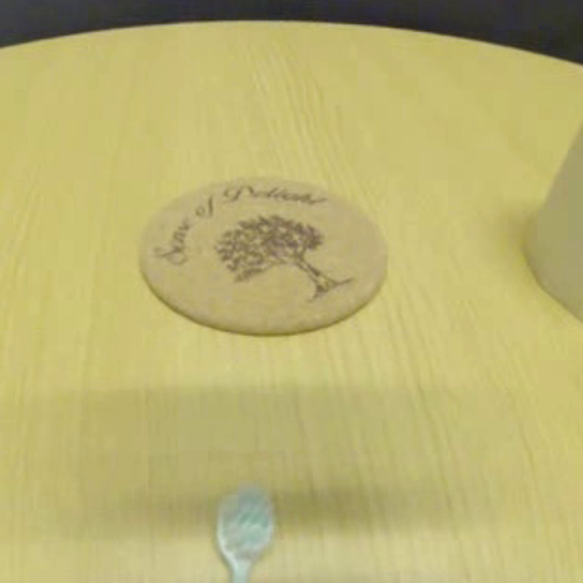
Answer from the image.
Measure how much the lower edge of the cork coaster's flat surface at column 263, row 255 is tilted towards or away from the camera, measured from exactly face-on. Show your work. Normal (right, down, forward): (0.07, -0.67, -0.74)
Result: 46° towards the camera
